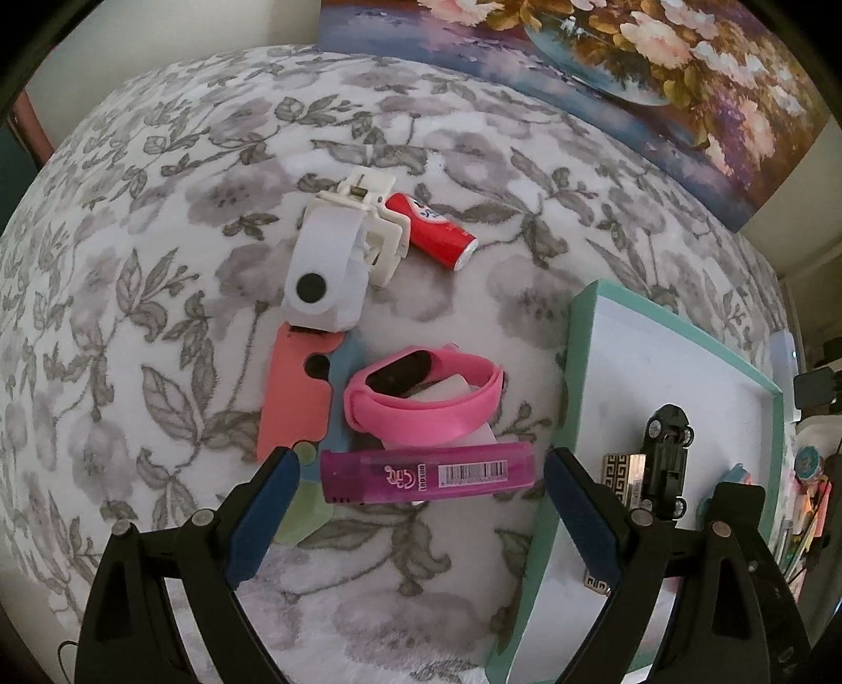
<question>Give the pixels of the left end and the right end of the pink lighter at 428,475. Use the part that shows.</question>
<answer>321,481 and 535,461</answer>
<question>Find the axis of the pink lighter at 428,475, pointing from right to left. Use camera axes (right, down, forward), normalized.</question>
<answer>(-0.99, 0.04, -0.13)</answer>
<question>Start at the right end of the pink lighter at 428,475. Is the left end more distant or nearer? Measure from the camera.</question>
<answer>Nearer</answer>
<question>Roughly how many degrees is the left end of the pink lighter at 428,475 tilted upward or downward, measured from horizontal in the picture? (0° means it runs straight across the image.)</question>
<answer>Downward by 5°</answer>
